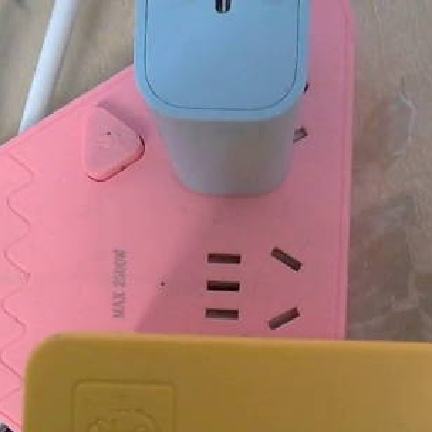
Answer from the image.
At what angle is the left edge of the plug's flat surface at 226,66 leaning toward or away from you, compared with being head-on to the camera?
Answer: Away by 5 degrees.
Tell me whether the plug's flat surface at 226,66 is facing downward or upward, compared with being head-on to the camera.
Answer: Up.
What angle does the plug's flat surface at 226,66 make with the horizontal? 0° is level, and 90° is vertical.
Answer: 20 degrees.
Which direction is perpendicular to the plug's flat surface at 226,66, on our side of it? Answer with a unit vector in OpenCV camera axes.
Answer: x=-0.10, y=-0.20, z=-0.97
